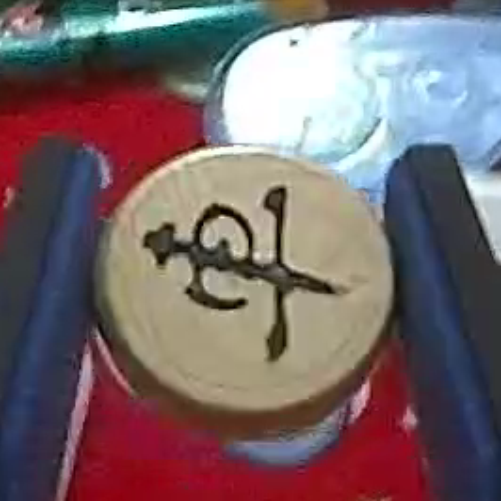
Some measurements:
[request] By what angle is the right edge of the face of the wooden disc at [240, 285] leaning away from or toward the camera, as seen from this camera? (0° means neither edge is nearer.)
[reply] Away by 1°
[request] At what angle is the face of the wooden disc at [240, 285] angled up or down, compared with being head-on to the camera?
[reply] Up by 12°
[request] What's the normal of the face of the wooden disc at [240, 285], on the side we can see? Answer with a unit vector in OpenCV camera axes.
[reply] x=0.02, y=-0.23, z=-0.97
